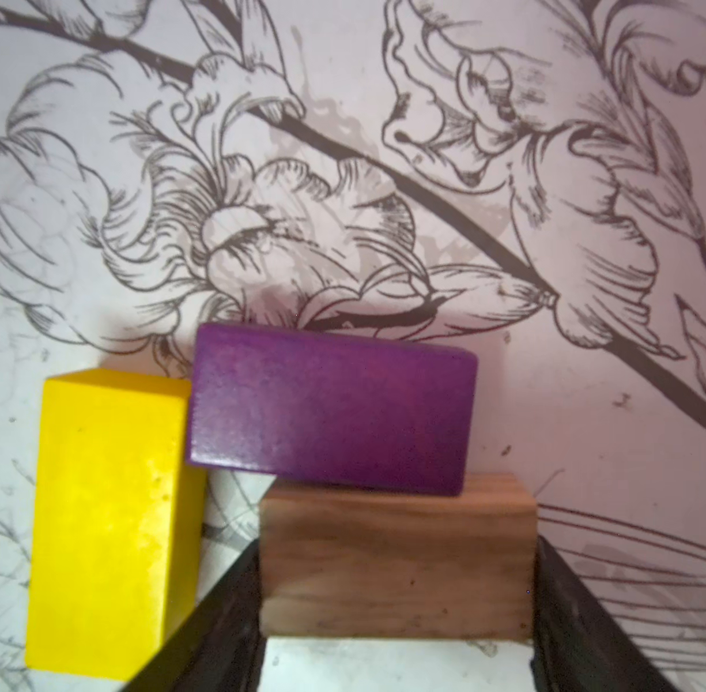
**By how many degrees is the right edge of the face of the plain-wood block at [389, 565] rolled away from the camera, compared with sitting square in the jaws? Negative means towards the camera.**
0

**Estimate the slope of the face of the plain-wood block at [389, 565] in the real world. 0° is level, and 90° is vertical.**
1°

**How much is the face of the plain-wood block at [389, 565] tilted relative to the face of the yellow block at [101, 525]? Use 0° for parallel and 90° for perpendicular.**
3°

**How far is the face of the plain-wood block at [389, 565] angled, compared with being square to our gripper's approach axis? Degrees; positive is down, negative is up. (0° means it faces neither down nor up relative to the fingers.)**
-24

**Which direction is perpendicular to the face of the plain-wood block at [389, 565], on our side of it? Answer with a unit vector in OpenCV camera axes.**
x=-0.12, y=0.07, z=-0.99

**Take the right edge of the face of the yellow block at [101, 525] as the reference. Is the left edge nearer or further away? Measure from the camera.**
further away

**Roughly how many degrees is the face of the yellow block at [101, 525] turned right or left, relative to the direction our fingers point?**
right by 2°

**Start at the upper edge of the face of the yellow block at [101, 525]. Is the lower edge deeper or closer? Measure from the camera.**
deeper

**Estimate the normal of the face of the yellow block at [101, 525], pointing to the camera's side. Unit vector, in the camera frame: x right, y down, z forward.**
x=-0.09, y=0.10, z=-0.99

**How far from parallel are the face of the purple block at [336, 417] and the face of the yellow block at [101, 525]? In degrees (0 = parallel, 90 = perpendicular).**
2°

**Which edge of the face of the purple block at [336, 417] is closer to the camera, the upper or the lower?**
upper

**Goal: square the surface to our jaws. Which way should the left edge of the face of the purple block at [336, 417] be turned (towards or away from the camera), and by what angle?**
turn it towards the camera by 1°

